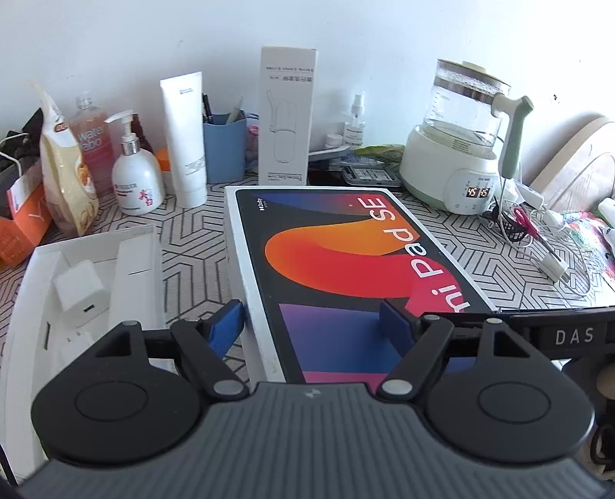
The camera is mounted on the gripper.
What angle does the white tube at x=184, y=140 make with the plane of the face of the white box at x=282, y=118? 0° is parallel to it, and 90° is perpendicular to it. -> 5°.
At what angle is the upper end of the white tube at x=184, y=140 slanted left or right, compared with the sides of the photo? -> 4° left.
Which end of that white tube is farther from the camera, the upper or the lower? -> The lower end.
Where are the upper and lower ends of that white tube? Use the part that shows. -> x=182, y=73 and x=191, y=207
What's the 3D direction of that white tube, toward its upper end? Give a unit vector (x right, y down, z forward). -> x=0.07, y=-0.80, z=-0.59
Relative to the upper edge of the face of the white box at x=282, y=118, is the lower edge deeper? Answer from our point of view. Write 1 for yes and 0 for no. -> 1
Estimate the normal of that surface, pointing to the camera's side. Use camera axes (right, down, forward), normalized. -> x=-0.01, y=0.66, z=-0.76
